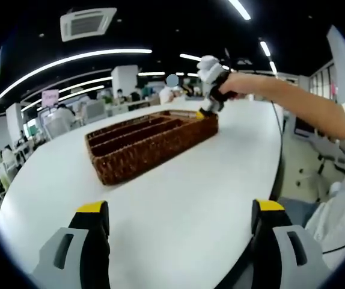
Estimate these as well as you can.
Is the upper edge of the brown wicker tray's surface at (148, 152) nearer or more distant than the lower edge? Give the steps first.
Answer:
Normal (right, down, forward): x=0.65, y=0.18, z=-0.74
Result: Nearer
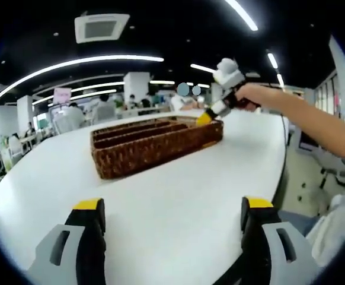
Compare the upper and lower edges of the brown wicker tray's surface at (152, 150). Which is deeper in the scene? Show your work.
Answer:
Normal (right, down, forward): x=0.59, y=0.17, z=-0.79
Result: Lower
